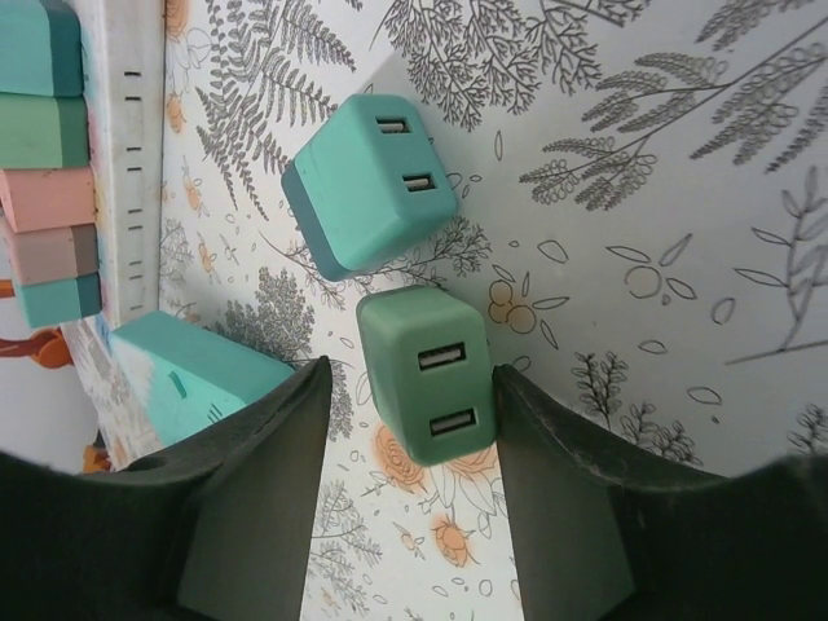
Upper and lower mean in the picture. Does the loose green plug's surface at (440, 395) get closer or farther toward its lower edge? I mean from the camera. Farther
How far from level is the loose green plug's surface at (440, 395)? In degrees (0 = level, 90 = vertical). 58°
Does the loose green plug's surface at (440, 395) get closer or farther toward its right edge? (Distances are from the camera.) Farther
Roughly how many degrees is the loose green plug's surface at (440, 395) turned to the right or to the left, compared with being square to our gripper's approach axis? To the right by 16°
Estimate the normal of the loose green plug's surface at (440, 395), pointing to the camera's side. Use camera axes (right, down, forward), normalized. x=0.21, y=0.18, z=-0.96
